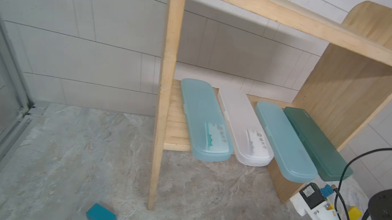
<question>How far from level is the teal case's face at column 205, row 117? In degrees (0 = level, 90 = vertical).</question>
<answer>3°</answer>
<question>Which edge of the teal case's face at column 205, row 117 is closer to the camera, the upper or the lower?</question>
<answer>lower</answer>
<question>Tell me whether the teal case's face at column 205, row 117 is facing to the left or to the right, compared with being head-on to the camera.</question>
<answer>right</answer>
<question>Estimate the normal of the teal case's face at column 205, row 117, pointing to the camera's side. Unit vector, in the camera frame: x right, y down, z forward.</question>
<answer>x=0.16, y=-0.77, z=-0.62</answer>
